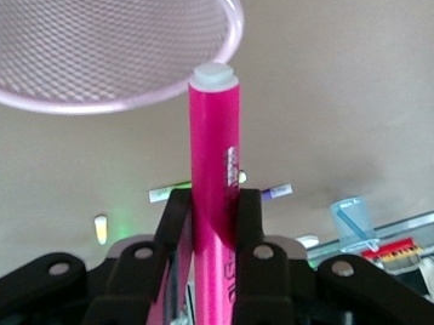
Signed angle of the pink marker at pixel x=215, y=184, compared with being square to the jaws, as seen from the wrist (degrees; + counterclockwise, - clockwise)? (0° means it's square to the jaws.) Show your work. Ends: lower x=214, y=324; upper x=216, y=63
Axis, upper to lower (right, down, forward): x=0.00, y=0.85, z=0.52
Fingers: x=0.06, y=-0.34, z=0.94
Result: -3
